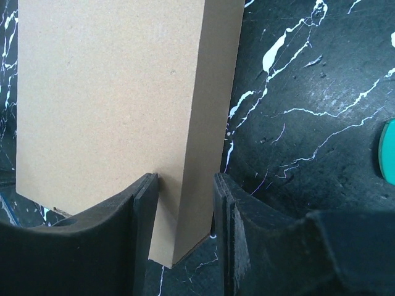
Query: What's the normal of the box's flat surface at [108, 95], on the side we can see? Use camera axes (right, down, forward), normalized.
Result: x=-0.47, y=0.07, z=-0.88
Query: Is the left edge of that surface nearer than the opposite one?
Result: No
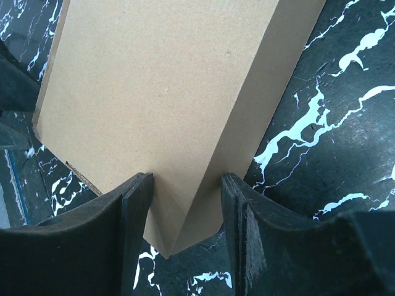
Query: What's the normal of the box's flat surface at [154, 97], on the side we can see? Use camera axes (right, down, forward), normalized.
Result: x=-0.53, y=-0.03, z=-0.85
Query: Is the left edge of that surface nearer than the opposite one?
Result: No
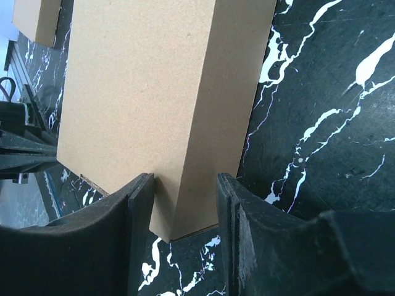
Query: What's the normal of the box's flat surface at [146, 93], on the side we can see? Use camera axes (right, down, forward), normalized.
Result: x=-0.64, y=-0.02, z=-0.77
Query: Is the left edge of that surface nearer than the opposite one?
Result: No
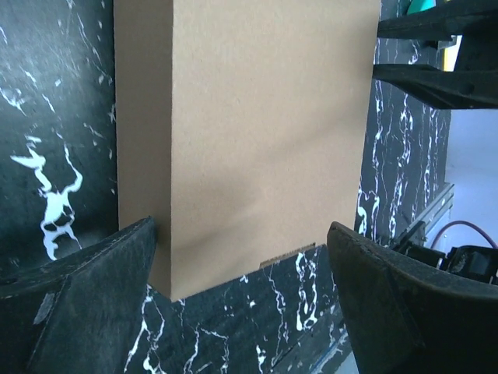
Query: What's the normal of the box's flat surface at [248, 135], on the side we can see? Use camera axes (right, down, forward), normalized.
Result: x=0.68, y=0.17, z=-0.72
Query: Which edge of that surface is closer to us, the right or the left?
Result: Left
